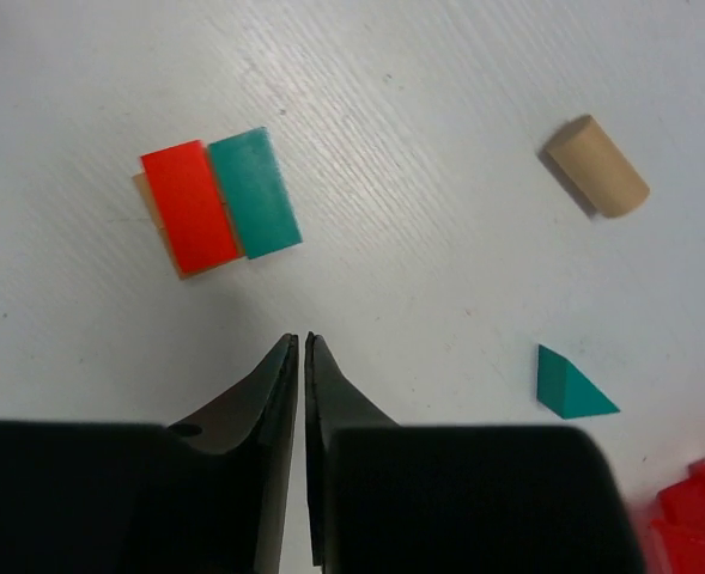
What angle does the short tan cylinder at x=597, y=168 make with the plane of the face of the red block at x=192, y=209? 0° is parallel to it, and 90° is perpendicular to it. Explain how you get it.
Ends: upper x=563, y=128; lower x=632, y=210
Axis, lower to upper (right, down, forward): [-0.70, -0.68, -0.22]
Other normal: [0.17, 0.21, -0.96]
Result: 3 degrees
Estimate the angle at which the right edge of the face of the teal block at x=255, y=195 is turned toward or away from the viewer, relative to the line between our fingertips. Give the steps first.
Normal (right, down, forward): [0.20, 0.20, -0.96]
Line between the fingertips: [1.00, 0.01, 0.06]
Result: away by 8 degrees
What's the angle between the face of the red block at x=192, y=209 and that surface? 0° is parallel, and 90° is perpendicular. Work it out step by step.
Normal (right, down, forward): [0.17, 0.21, -0.96]
Other normal: [0.20, 0.20, -0.96]
Result: 2 degrees
